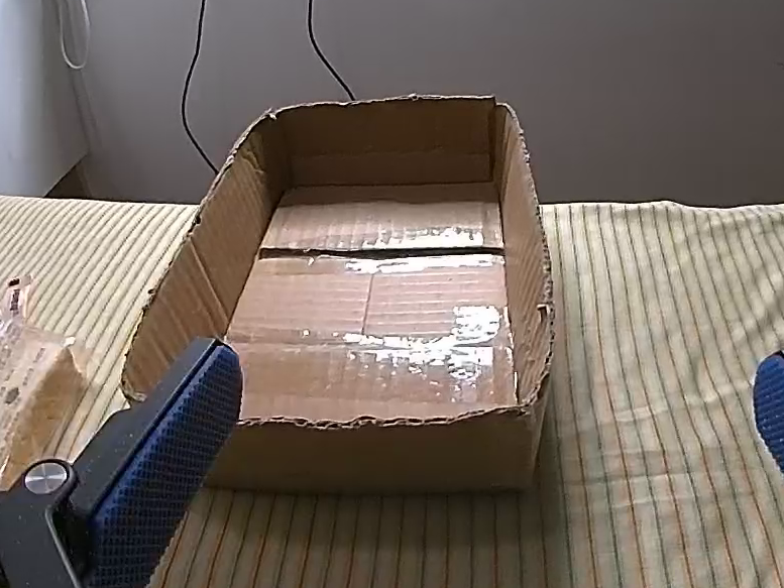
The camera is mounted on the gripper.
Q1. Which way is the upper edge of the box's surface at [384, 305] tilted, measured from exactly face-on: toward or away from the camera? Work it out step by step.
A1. Normal (right, down, forward): [-0.11, -0.74, -0.67]
Result: away

